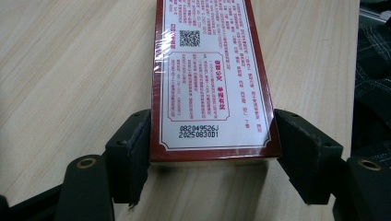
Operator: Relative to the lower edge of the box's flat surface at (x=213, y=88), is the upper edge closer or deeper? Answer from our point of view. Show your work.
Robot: Normal (right, down, forward): (0.04, -0.38, -0.92)
Result: deeper
